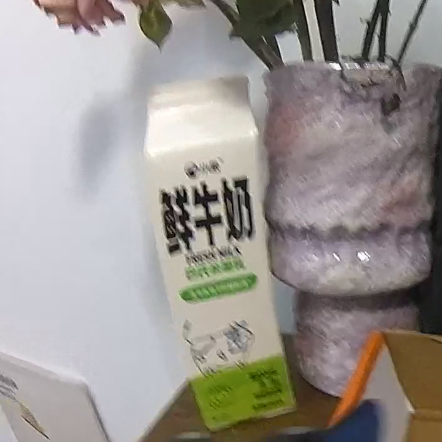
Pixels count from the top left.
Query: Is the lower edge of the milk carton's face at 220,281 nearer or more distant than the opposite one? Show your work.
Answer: Normal (right, down, forward): [0.06, 0.23, -0.97]
Result: more distant
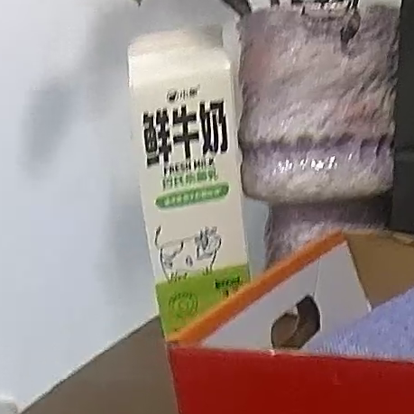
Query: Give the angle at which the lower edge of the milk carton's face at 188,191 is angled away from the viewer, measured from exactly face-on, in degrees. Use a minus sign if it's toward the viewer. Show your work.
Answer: Normal (right, down, forward): [0.09, 0.11, -0.99]
Result: 5
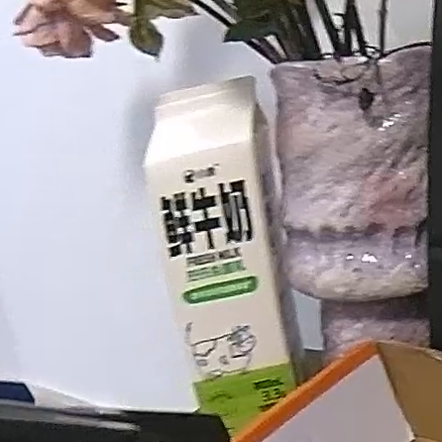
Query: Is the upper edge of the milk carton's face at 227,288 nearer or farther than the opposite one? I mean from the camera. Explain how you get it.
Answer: Normal (right, down, forward): [-0.20, 0.22, -0.96]
Result: nearer
